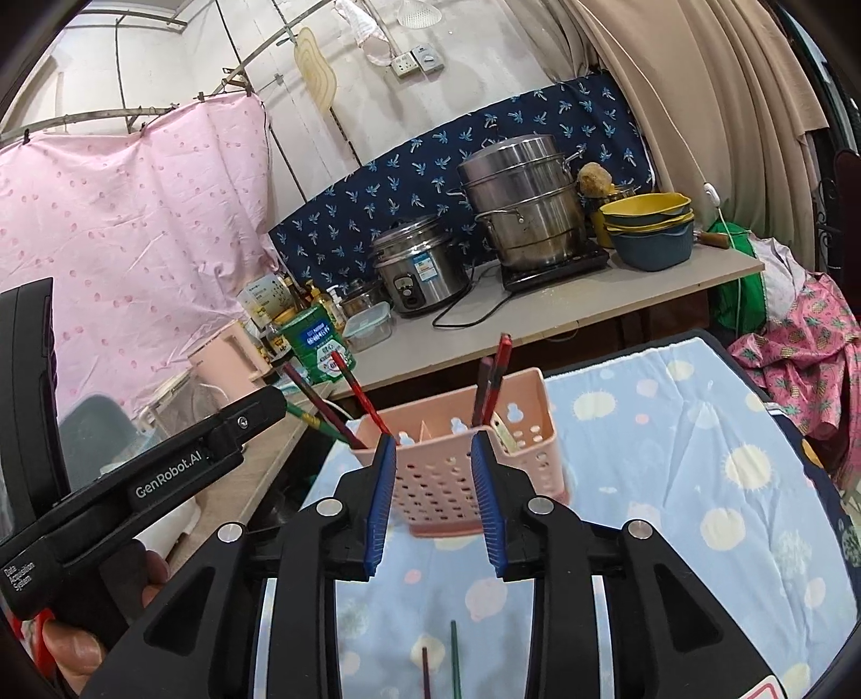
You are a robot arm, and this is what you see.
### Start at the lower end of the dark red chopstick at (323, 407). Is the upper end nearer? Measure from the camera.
yes

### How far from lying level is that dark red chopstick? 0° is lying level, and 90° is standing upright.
76 degrees

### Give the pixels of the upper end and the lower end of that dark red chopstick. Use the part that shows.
(284, 363) and (363, 450)

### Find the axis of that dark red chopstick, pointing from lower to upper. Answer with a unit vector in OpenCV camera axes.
[-0.59, -0.76, -0.26]

